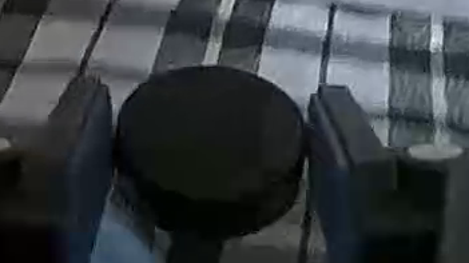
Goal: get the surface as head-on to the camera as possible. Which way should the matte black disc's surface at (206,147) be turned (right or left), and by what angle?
turn it right by 5 degrees

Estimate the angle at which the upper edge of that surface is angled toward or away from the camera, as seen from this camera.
away from the camera by 38 degrees

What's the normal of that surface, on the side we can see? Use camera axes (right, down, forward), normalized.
(-0.05, -0.63, -0.77)

